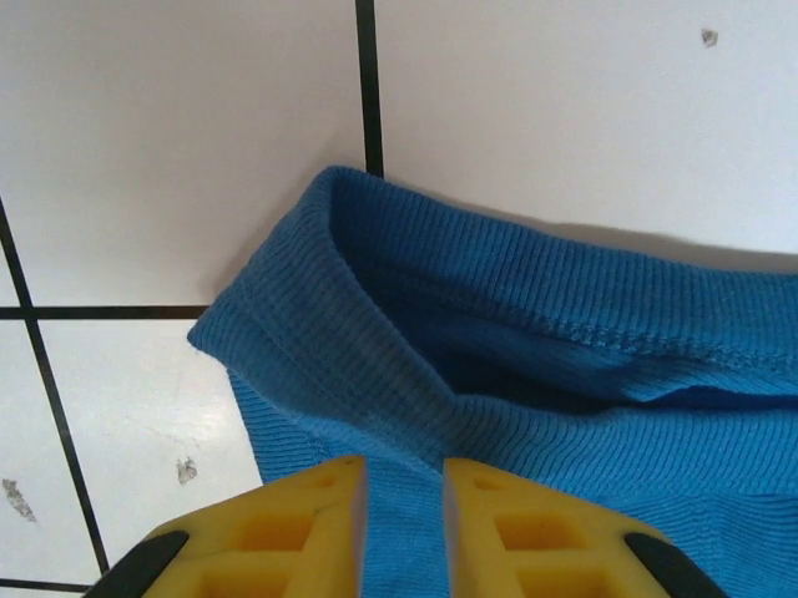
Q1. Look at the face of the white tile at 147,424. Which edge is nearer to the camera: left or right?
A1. Right

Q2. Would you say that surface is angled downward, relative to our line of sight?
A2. Yes

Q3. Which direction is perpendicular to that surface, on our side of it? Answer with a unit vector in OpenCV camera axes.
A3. x=-0.13, y=0.31, z=-0.94

